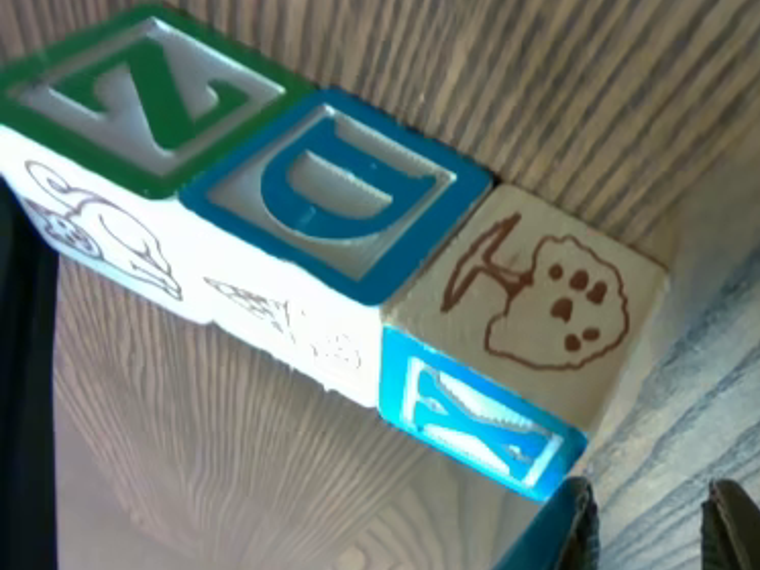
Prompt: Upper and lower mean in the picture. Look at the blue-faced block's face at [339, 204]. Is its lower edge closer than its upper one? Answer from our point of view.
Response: yes

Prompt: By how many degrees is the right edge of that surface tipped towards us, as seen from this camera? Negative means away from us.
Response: 2

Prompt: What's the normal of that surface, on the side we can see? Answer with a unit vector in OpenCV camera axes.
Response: x=0.00, y=-0.58, z=-0.82

